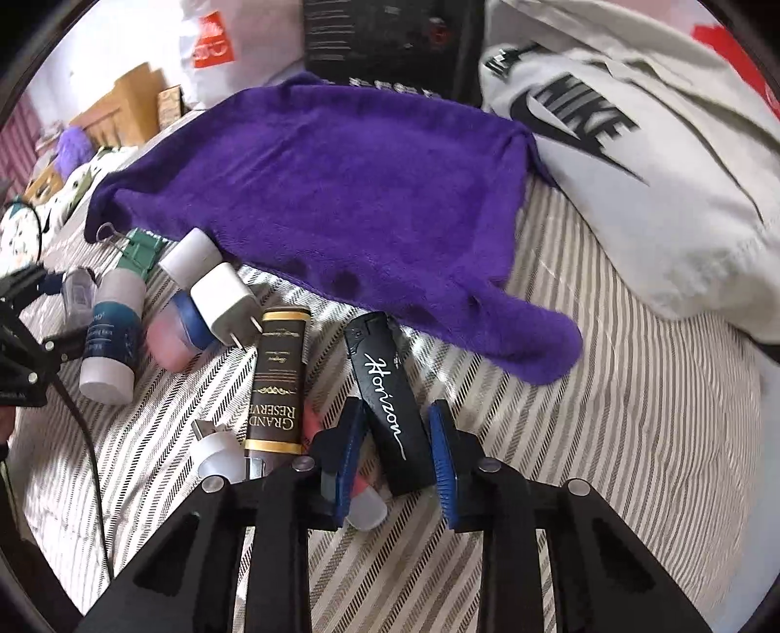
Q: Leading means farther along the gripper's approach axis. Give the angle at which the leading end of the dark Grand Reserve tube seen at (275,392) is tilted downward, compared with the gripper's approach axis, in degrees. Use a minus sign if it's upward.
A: -47
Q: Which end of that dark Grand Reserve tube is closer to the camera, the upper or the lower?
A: the lower end
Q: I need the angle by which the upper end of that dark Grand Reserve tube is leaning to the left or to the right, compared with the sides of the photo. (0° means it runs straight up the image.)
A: to the right by 6 deg
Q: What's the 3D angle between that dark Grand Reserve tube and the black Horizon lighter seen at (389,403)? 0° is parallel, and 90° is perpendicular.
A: 14 deg
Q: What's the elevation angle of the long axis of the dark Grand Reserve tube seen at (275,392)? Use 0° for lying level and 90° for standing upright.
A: 3 deg
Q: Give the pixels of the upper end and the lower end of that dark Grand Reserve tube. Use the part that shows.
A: (287,304) and (269,481)
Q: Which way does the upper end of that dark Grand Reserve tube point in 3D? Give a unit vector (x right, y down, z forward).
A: [-0.02, -0.85, 0.52]
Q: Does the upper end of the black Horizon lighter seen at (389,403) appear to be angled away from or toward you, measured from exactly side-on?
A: away from me
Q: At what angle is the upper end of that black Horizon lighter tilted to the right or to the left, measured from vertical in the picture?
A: to the left by 16 deg
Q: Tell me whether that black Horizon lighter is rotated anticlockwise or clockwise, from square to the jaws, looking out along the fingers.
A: anticlockwise
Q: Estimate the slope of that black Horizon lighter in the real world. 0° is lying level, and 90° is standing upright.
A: 1 deg
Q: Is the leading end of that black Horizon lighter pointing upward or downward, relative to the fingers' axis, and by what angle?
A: upward by 49 deg
